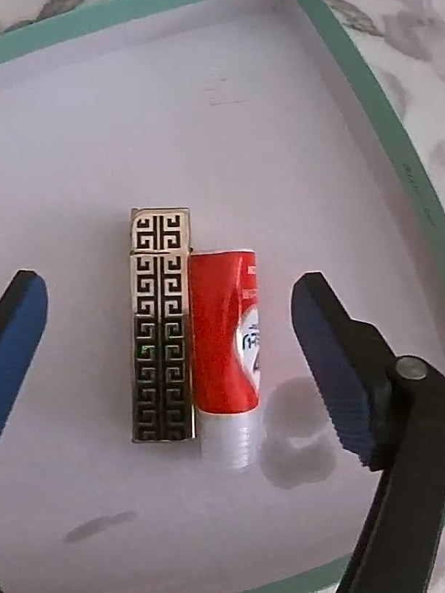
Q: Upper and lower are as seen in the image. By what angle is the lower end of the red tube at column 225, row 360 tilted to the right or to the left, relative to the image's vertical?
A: 2 deg to the right.
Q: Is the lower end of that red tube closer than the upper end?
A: No.
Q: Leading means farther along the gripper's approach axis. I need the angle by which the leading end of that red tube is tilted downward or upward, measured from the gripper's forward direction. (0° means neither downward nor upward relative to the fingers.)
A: 61 deg upward.
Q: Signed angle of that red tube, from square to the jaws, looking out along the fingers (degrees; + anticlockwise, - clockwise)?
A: 3
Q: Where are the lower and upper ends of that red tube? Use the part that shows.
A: column 227, row 468 and column 221, row 251
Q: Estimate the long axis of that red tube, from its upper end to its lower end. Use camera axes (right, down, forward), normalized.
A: (0.05, 1.00, 0.07)
